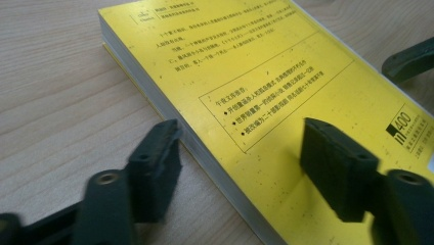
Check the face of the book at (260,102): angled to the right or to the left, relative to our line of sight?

to the right

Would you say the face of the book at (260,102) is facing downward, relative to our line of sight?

no

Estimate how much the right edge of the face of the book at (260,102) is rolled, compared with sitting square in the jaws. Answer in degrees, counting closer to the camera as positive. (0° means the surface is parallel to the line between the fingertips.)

-16

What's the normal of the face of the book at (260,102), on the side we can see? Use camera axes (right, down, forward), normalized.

[0.27, -0.46, -0.84]

